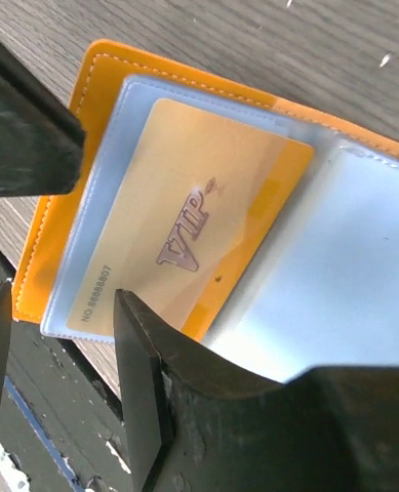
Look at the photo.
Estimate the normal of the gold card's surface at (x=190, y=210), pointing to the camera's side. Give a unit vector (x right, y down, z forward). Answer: x=0.36, y=0.52, z=-0.77
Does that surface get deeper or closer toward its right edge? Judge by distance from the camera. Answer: Deeper.
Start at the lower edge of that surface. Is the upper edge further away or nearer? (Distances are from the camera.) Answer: Nearer.
